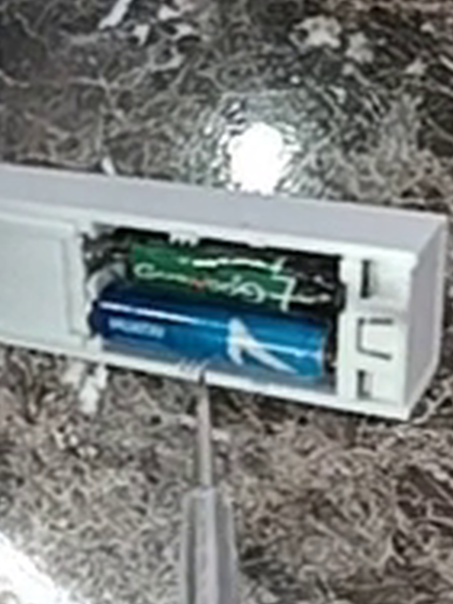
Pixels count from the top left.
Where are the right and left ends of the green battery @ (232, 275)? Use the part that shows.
(340, 293) and (124, 257)
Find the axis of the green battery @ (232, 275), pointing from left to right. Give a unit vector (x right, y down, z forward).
x=0.92, y=0.16, z=-0.36
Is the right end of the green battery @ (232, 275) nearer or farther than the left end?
nearer
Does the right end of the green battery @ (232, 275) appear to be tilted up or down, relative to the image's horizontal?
down
